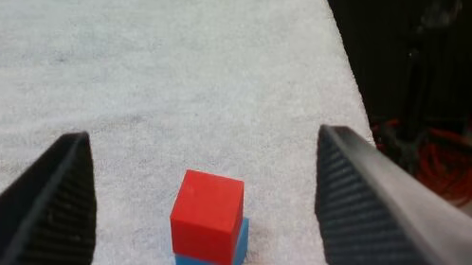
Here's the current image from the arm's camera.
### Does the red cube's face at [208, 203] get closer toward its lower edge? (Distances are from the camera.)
Yes

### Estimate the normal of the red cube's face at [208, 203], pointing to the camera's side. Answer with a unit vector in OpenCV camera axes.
(0.03, -0.69, -0.72)

